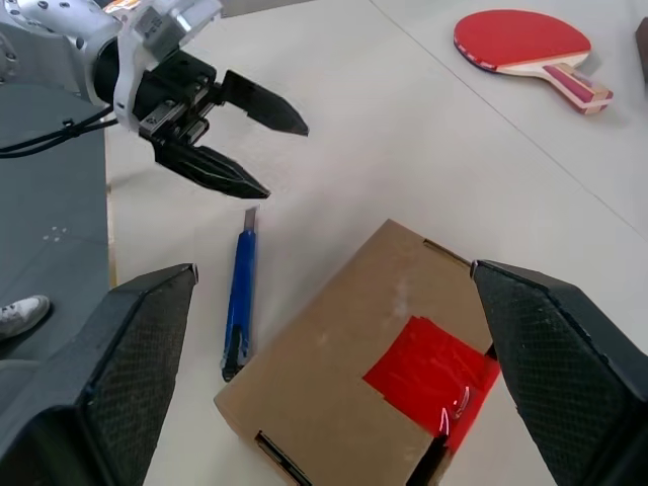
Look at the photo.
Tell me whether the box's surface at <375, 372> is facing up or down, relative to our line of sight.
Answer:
up
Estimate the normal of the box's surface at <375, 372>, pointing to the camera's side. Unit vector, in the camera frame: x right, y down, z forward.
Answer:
(-0.04, -0.63, -0.78)
